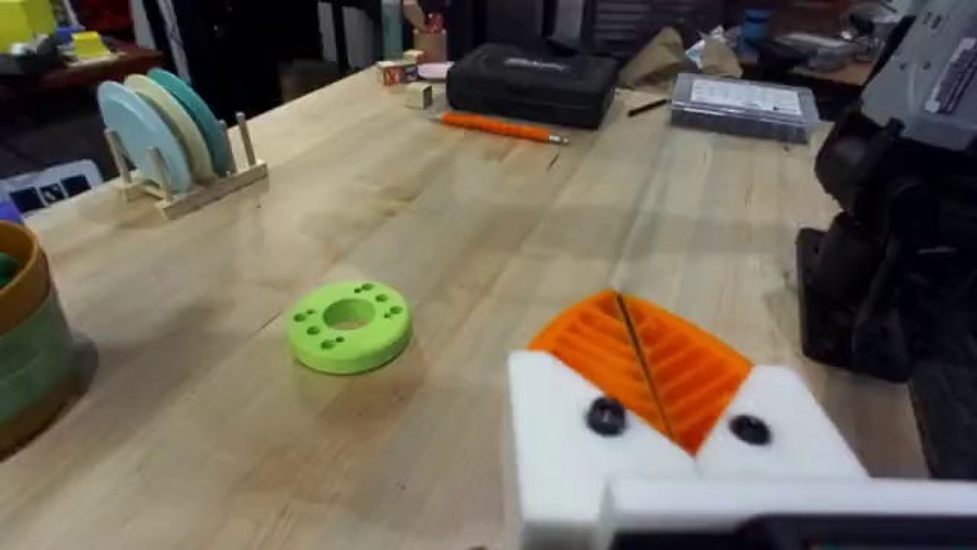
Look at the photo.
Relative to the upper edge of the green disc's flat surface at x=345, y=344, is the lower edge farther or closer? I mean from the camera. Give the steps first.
Normal (right, down, forward): (0.04, -0.81, -0.59)
Result: Closer
